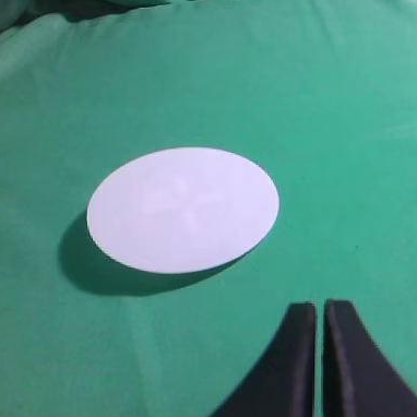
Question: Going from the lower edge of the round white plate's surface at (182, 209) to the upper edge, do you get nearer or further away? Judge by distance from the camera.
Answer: further away

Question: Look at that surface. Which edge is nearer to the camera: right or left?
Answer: right

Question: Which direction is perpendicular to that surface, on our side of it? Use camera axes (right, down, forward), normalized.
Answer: x=-0.11, y=-0.74, z=-0.66

